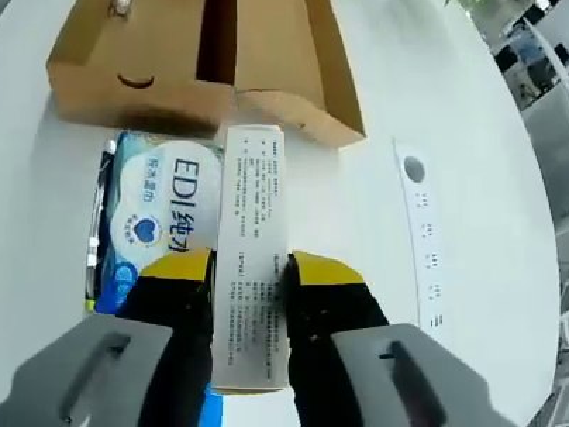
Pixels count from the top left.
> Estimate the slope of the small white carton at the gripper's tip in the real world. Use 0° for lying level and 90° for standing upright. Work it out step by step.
Ends: upper x=253, y=124; lower x=250, y=394
Axis, lower to upper (right, down, forward): (-0.04, -0.94, 0.33)
Up: (0.39, -0.21, -0.90)
Result: 6°
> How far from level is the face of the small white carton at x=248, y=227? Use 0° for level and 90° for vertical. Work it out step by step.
Normal (right, down, forward): (0.16, -0.36, -0.92)
Up: (0.39, -0.21, -0.90)
Result: 16°
